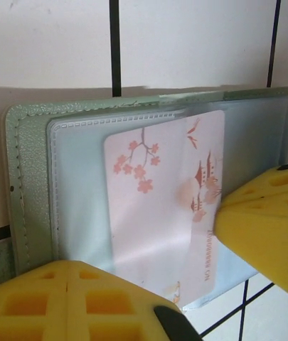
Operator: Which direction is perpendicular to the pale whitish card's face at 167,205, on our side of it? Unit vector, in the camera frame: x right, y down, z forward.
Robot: x=0.69, y=0.18, z=-0.70
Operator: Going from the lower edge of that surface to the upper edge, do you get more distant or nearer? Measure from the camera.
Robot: nearer
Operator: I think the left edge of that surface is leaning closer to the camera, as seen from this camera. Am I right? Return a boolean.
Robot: true
